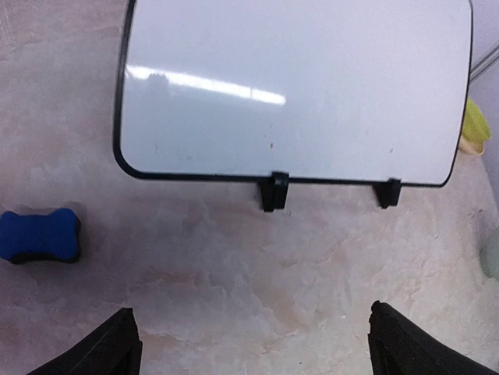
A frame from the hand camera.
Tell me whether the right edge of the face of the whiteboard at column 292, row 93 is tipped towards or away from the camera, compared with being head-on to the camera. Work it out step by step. Normal (right, down, forward): (0.32, 0.33, -0.89)
Result: away from the camera
